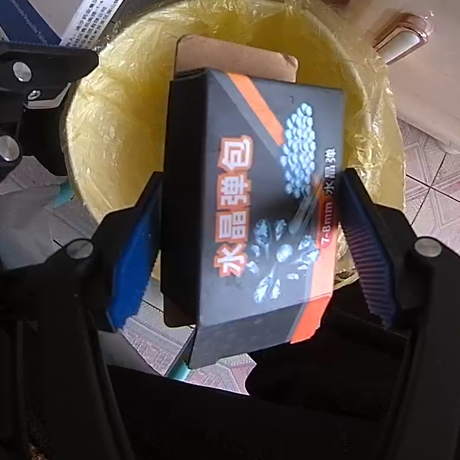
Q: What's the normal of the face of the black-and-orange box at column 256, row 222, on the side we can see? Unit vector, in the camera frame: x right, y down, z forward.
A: (0.43, 0.29, -0.85)
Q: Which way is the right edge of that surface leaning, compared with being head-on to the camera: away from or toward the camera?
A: away from the camera
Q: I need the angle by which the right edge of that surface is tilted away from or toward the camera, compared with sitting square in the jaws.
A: away from the camera by 30°
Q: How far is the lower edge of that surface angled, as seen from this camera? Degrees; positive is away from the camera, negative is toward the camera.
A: 18
